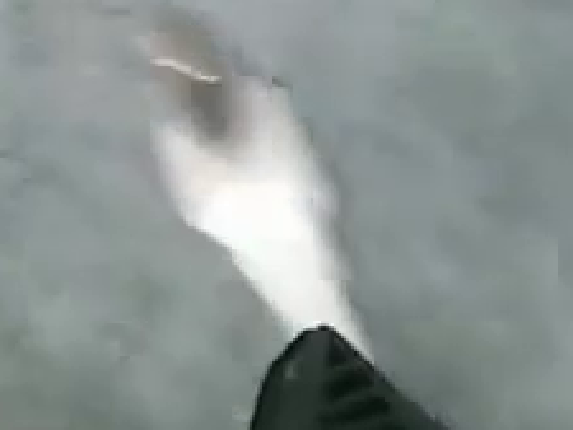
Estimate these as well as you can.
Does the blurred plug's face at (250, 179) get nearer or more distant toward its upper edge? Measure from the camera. Nearer.
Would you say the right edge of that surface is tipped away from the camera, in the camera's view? Yep.
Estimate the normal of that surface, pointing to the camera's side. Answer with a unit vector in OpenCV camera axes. [0.24, 0.51, -0.83]
